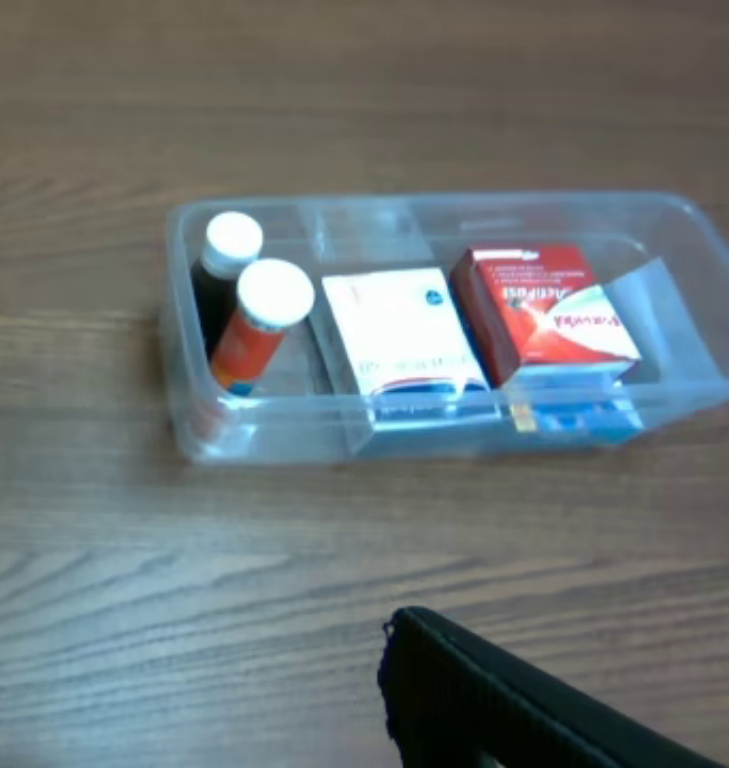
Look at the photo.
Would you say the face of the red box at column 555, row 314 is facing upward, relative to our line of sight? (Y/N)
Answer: Y
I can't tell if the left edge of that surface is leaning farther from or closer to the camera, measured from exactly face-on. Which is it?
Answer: closer
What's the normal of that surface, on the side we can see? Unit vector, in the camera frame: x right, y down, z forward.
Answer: x=0.36, y=-0.50, z=-0.79
